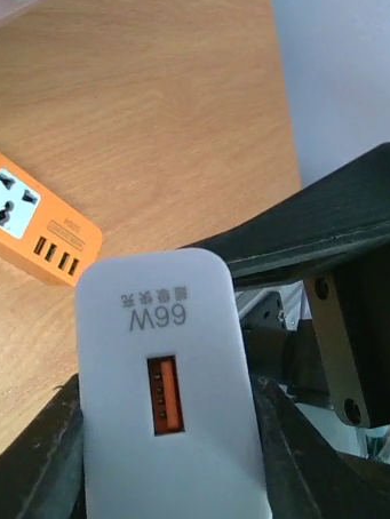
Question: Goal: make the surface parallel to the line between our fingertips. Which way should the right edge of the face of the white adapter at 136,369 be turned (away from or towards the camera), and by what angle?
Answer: Turn it towards the camera by 3 deg.

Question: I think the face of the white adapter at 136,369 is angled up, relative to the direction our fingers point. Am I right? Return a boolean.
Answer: True

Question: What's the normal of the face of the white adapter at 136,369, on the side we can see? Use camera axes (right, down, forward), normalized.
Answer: x=0.09, y=-0.24, z=-0.97

